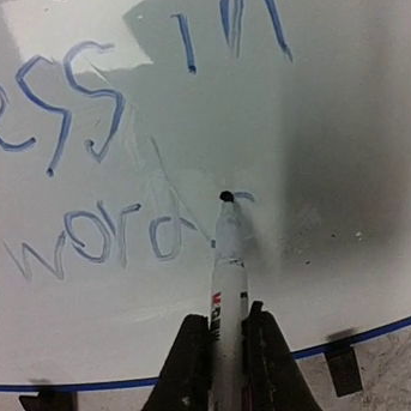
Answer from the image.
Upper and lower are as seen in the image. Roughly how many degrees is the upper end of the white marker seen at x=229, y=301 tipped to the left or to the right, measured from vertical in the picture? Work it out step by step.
Ends: upper x=231, y=192; lower x=226, y=410
Result: Right by 1°.
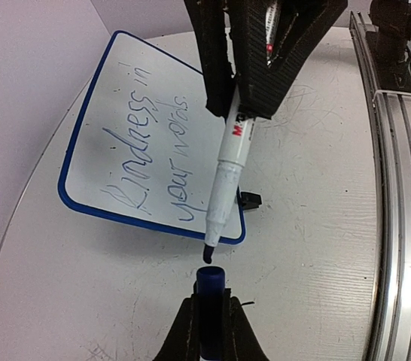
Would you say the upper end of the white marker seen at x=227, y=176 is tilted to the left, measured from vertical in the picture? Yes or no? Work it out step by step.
Ends: upper x=248, y=89; lower x=206, y=263
Result: No.
